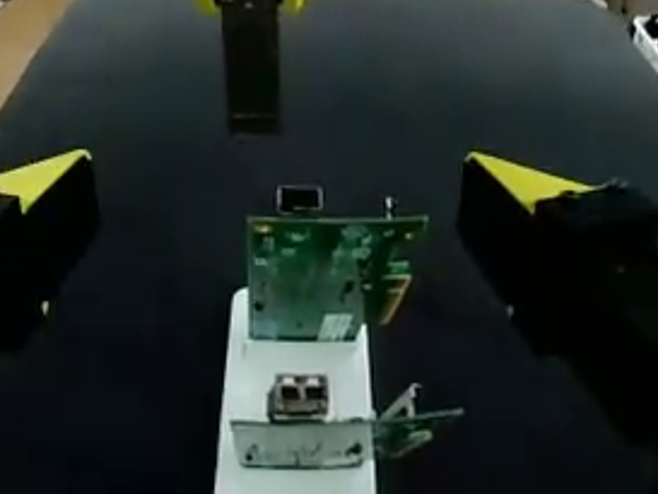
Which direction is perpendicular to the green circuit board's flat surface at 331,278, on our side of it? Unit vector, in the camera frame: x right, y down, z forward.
[0.06, 0.84, -0.53]
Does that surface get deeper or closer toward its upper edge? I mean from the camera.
closer
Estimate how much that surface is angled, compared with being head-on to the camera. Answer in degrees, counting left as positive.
-7
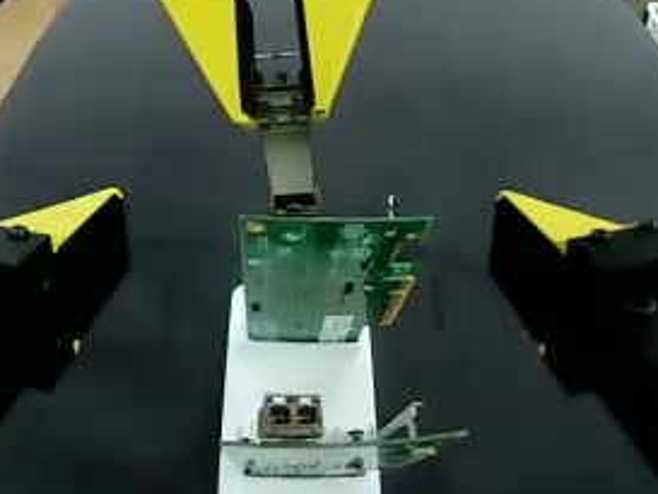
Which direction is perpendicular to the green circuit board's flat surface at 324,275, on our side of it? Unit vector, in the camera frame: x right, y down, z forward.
[0.02, 0.86, -0.50]
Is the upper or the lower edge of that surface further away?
the lower edge
